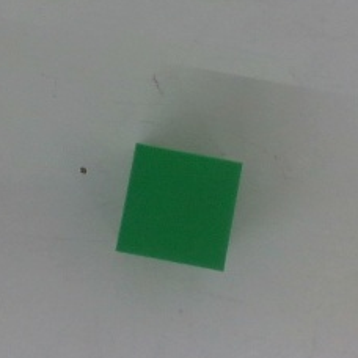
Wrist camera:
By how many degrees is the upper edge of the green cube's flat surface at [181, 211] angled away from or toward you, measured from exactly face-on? toward me by 3°
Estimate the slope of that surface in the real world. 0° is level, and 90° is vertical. 1°
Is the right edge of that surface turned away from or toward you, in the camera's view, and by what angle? away from me by 5°
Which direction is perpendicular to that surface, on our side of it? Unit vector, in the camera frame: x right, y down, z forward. [0.08, 0.01, -1.00]
